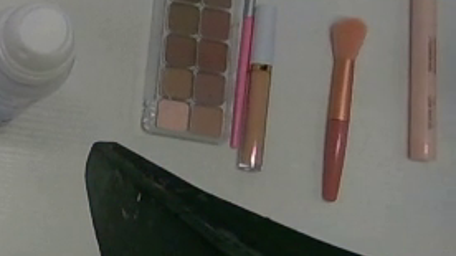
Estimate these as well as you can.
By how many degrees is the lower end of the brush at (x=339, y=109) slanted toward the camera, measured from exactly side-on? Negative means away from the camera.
14
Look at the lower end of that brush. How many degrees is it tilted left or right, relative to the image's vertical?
left by 6 deg
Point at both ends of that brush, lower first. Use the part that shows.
(x=329, y=200) and (x=349, y=18)
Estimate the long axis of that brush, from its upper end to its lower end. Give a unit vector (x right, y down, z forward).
(-0.14, 0.97, -0.20)
